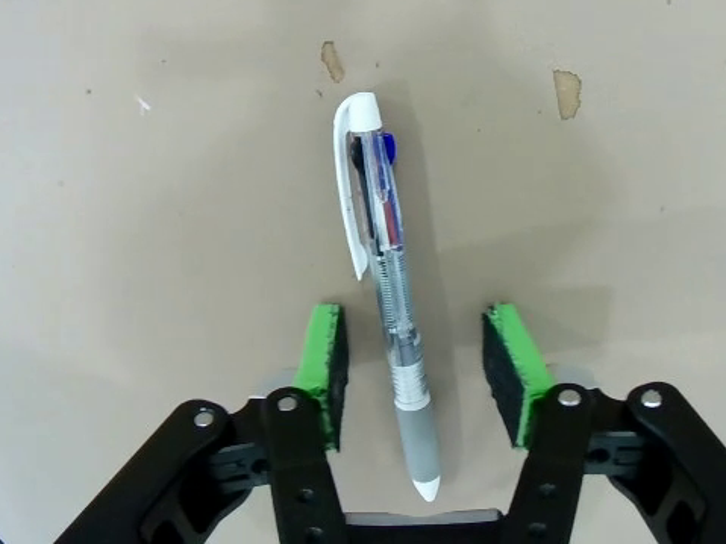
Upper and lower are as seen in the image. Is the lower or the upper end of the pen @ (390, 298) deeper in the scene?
Lower.

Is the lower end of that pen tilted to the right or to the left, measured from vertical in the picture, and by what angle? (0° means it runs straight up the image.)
12 degrees right.

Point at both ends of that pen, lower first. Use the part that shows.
(435, 500) and (348, 95)

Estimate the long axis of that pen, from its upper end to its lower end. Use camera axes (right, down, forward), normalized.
(0.20, 0.88, 0.43)

